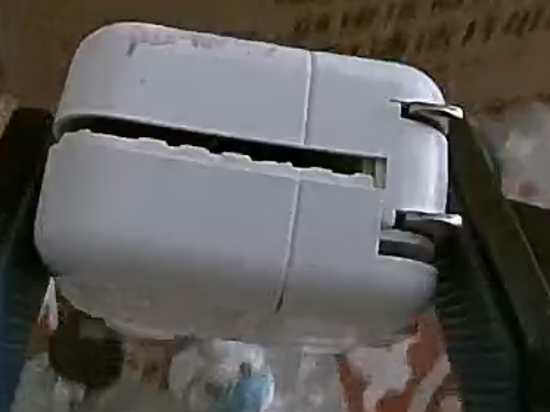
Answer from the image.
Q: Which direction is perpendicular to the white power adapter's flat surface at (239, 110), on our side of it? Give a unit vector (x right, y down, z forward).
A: [0.17, -0.26, -0.95]
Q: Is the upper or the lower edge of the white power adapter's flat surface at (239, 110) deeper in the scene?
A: the upper edge
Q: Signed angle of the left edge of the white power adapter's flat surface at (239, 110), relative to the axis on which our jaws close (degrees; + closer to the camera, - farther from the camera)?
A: 6
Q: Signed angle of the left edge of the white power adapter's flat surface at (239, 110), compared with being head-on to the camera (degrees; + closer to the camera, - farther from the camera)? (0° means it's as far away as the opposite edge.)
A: 8
